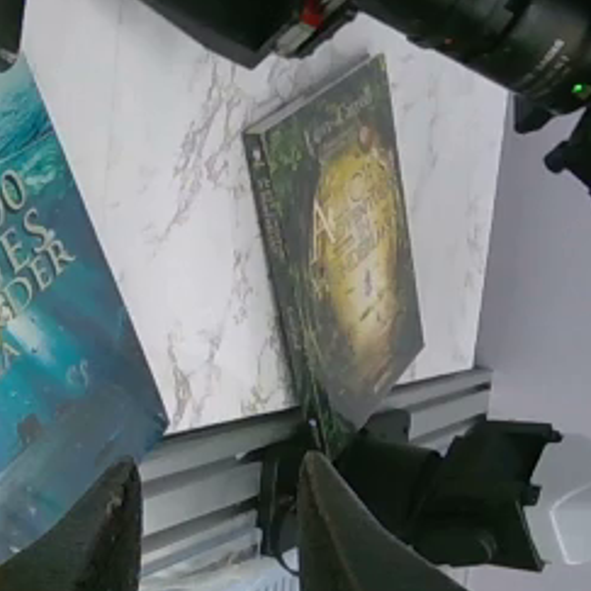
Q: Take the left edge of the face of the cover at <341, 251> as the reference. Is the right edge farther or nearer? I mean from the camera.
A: Farther.
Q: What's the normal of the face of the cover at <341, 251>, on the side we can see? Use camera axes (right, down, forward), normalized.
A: (0.84, 0.09, -0.53)
